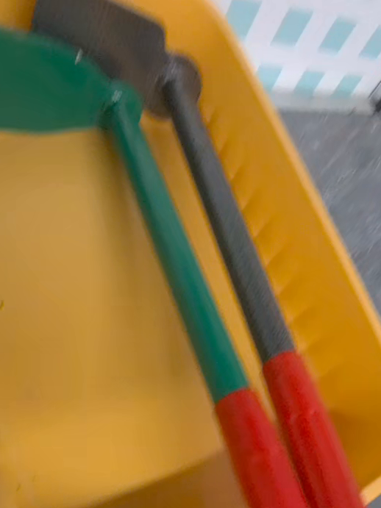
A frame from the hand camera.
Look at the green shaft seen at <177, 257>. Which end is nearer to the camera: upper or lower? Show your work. Ends: upper <112, 92>; lower <232, 395>
Axis, lower to upper (right, down, forward): (-0.31, -0.68, 0.66)
Result: Lower.
